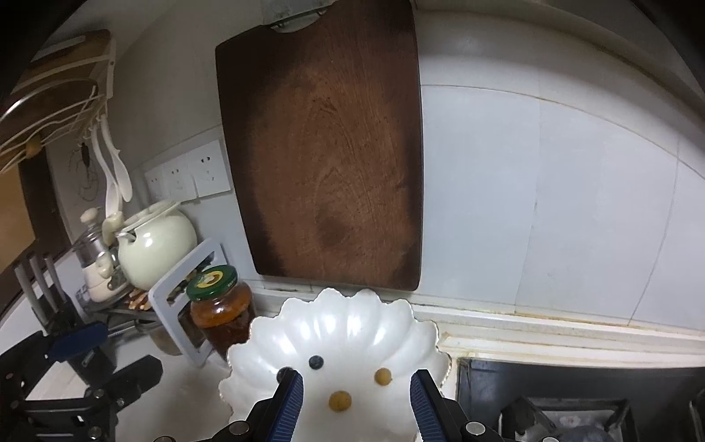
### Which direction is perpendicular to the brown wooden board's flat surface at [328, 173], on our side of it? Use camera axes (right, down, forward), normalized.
[-0.32, 0.35, -0.88]

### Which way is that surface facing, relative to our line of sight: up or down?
Down.

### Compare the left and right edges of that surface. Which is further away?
Left.

